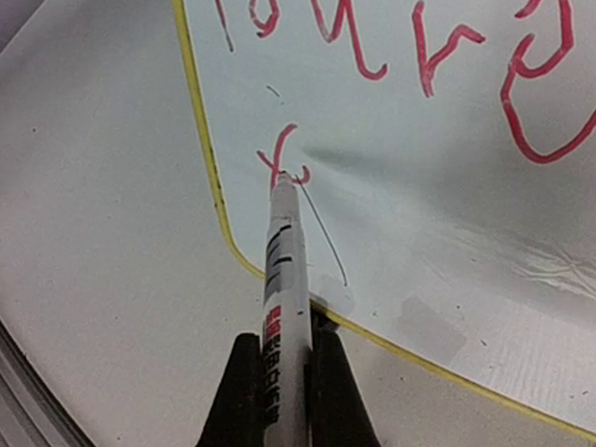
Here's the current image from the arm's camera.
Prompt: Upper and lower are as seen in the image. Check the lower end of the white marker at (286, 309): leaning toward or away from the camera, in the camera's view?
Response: toward

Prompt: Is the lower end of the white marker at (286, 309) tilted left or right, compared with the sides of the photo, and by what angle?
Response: left by 1 degree

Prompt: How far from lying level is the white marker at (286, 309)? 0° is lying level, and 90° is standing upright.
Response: 36 degrees

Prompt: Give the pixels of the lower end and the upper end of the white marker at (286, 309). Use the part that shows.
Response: (284, 446) and (287, 173)

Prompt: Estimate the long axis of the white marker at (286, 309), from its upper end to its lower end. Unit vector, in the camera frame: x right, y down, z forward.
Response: [0.01, 0.52, -0.85]

